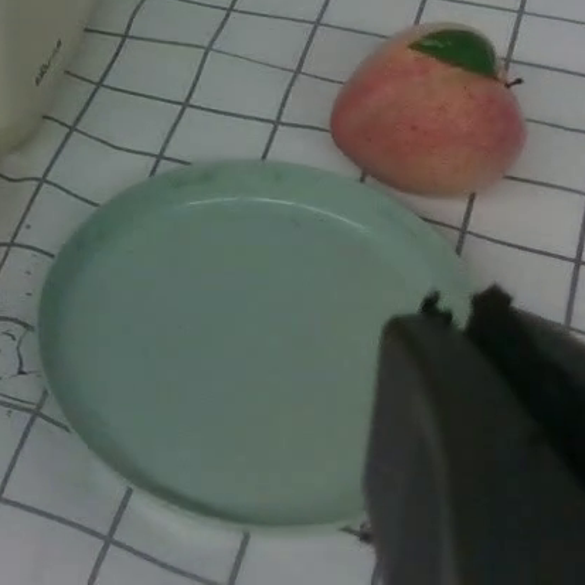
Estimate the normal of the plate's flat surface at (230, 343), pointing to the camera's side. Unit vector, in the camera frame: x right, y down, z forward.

x=0.03, y=-0.60, z=-0.80

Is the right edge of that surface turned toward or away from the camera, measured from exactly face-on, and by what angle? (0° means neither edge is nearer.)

0°

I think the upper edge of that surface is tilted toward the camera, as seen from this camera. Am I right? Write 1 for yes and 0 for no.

0

